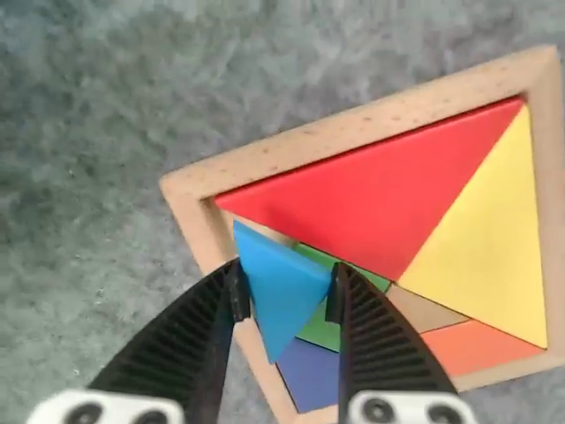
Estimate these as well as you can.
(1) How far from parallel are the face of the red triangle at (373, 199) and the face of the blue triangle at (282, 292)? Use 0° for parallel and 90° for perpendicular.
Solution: 6 degrees
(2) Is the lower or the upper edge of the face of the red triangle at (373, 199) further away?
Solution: lower
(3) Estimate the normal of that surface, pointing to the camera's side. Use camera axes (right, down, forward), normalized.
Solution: [0.01, 0.41, -0.91]
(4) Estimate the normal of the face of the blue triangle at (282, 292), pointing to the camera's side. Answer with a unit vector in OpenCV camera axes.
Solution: [-0.09, 0.37, -0.92]
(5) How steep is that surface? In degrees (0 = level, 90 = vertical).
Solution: 4 degrees
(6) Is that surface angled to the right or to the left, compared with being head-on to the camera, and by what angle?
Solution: left by 6 degrees
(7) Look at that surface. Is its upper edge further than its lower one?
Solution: nope
